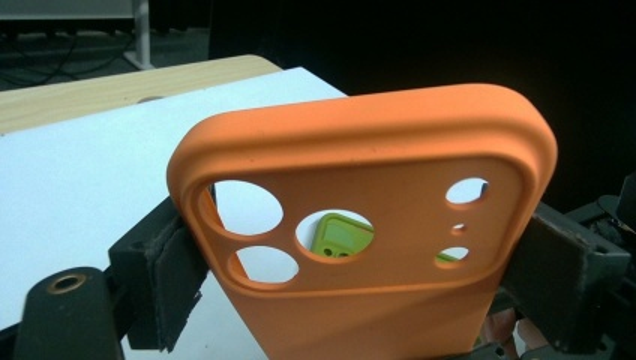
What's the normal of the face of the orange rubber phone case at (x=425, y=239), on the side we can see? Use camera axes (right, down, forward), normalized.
[-0.04, 0.62, -0.79]
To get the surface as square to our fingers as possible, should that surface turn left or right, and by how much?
Turn it right by 2°
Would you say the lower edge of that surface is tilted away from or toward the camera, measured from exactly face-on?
Away
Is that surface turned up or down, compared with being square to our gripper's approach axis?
Down
